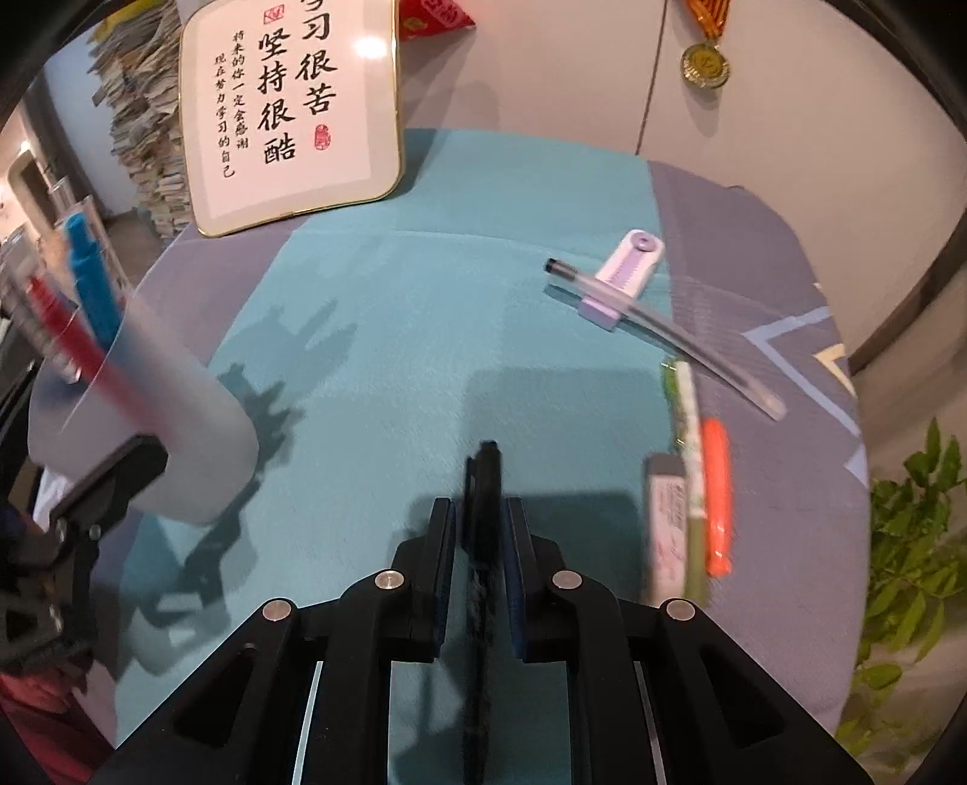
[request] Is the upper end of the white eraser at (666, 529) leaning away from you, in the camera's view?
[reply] yes
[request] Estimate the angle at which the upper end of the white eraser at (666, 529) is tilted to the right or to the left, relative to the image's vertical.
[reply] 1° to the left
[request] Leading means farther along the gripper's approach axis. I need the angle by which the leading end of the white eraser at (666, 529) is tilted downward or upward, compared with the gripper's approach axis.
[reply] 49° upward
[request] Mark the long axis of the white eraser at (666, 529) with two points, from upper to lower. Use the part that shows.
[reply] (662, 452) and (665, 605)
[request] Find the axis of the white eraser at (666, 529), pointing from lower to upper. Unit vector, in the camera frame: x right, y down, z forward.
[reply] x=0.09, y=-0.87, z=0.48
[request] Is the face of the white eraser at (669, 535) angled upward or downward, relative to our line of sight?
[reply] upward
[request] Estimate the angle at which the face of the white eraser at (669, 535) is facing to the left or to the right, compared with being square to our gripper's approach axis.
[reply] 4° to the left
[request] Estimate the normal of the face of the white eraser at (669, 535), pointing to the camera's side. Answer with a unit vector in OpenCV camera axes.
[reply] x=-0.05, y=-0.48, z=-0.87
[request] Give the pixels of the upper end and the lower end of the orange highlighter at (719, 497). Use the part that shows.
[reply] (712, 416) and (718, 577)
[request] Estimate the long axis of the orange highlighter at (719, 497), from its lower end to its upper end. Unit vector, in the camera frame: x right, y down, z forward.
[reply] x=0.13, y=-0.88, z=0.45
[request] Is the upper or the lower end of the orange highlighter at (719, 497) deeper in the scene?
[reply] the upper end
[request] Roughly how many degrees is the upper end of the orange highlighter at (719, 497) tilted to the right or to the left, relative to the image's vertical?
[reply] 2° to the left
